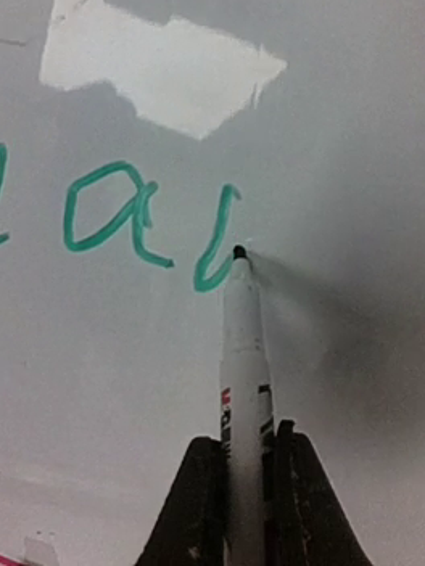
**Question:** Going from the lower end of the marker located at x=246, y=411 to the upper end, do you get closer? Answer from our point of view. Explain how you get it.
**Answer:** Ends: upper x=243, y=257; lower x=249, y=565
Axis, lower to upper (right, down, forward): (0.04, -0.50, 0.86)
Result: no

